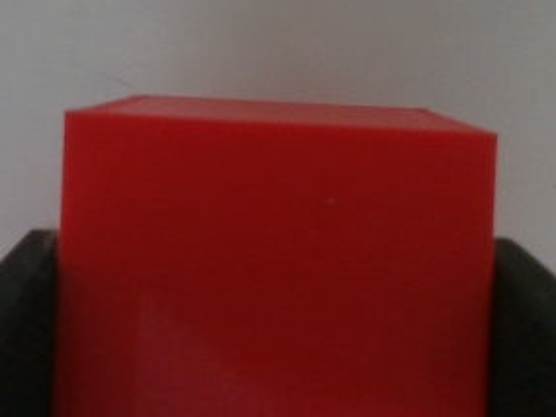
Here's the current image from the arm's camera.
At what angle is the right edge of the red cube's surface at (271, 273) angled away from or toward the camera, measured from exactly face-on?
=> away from the camera by 1 deg
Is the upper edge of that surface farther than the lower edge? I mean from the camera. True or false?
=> false
